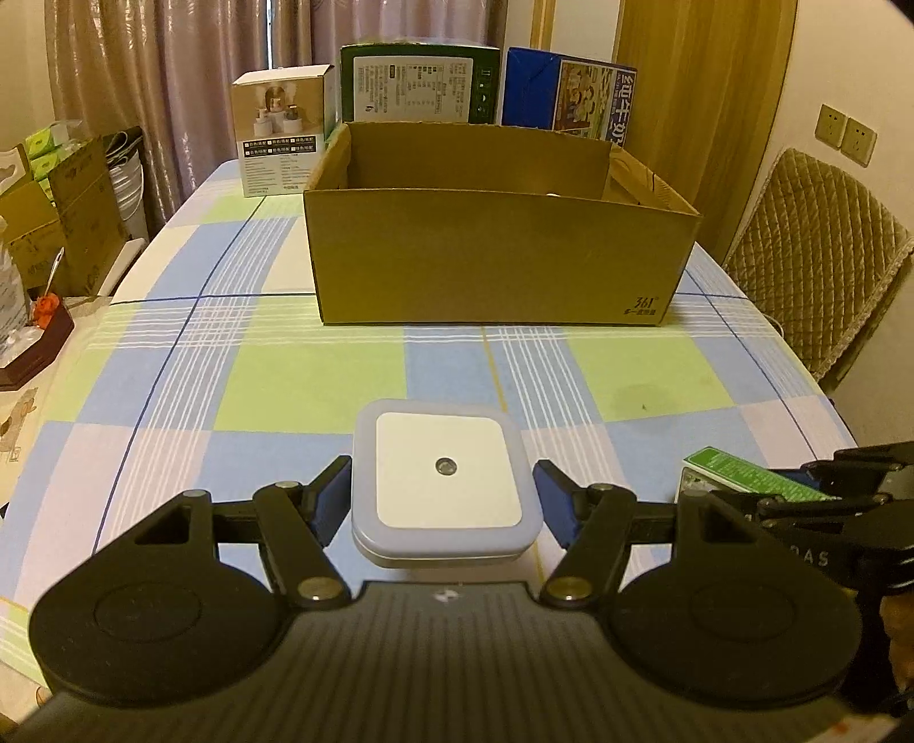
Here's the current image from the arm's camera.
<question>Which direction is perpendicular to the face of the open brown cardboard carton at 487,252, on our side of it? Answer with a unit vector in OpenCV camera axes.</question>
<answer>(0.09, 0.73, -0.67)</answer>
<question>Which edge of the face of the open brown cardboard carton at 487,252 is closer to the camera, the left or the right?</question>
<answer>the left edge</answer>
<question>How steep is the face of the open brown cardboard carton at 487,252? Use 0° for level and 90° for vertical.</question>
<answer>89°</answer>
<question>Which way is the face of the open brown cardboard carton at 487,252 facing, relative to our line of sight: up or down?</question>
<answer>down</answer>
